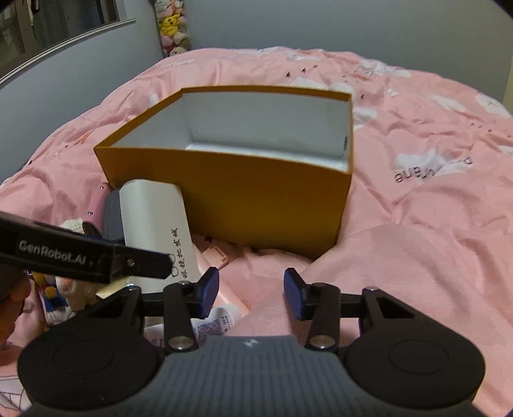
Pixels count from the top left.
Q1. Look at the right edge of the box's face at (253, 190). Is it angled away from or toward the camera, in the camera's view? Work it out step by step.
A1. Normal (right, down, forward): [-0.36, 0.62, -0.70]
Result: toward the camera

